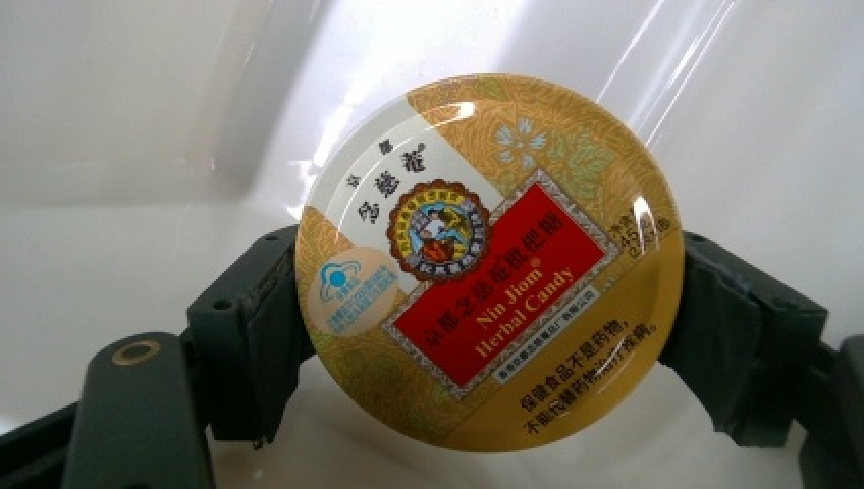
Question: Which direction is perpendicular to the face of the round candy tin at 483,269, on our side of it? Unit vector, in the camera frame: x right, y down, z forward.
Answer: (-0.04, 0.17, -0.99)

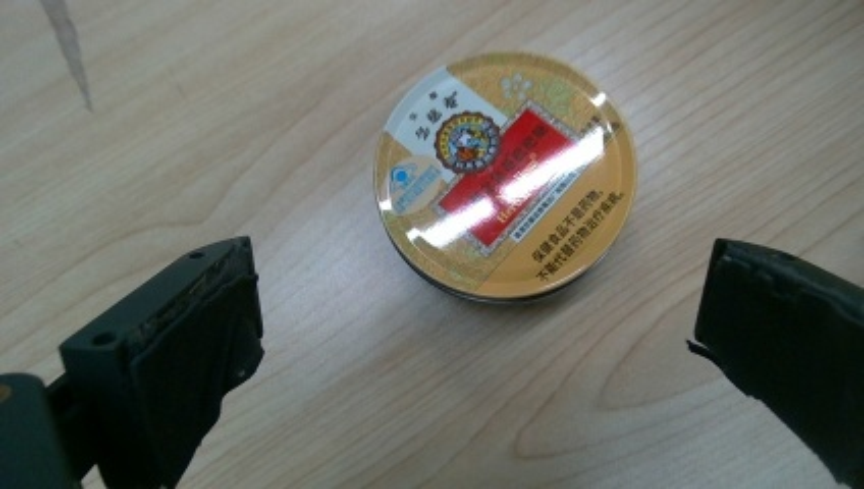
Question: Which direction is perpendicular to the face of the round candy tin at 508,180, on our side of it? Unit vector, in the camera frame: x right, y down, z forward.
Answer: (-0.13, -0.22, -0.97)

